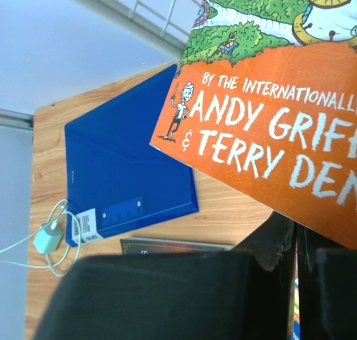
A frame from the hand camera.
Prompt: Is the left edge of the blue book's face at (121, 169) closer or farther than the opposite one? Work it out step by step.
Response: Normal (right, down, forward): [-0.72, -0.13, -0.68]
Result: farther

